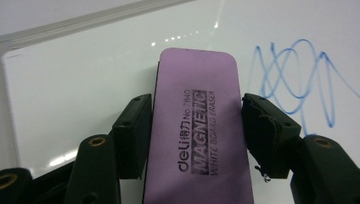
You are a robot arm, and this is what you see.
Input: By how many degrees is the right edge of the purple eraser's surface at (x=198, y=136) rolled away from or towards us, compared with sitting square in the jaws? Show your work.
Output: Normal (right, down, forward): [0.06, -0.45, -0.89]
Line between the fingertips: [1.00, 0.00, 0.00]
Result: 3 degrees away from us
